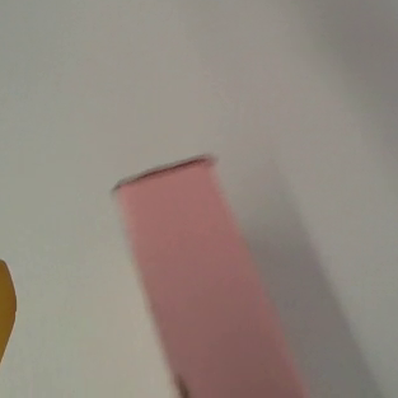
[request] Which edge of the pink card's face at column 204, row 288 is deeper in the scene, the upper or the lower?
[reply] The upper edge
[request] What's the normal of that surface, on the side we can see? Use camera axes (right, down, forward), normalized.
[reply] (0.04, -0.36, -0.93)
